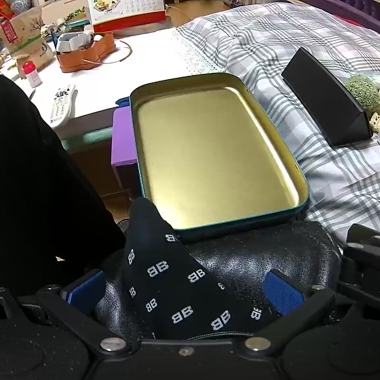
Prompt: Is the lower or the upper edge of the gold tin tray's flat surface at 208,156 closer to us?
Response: The lower edge

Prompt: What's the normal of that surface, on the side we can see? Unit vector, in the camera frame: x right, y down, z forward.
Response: x=-0.03, y=-0.56, z=-0.83

